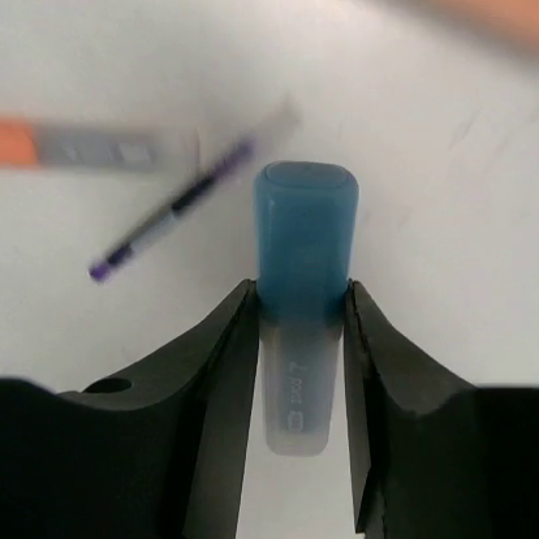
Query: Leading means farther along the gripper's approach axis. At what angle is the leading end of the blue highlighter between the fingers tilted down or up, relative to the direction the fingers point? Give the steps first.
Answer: Ends: upper <308, 162>; lower <295, 454>
Axis, lower to upper (right, down, forward): x=0.00, y=-0.82, z=-0.58
Fingers: x=0.07, y=-0.82, z=0.57
Result: 70 degrees up.
